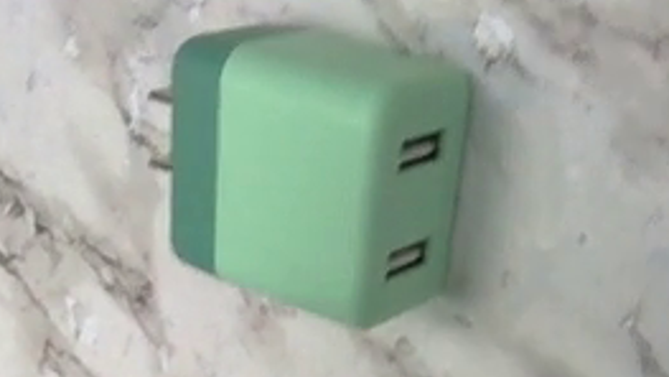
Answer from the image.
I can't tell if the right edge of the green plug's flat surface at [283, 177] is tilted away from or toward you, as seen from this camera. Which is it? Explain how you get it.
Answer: Normal (right, down, forward): (-0.59, 0.16, -0.79)
Result: Toward.
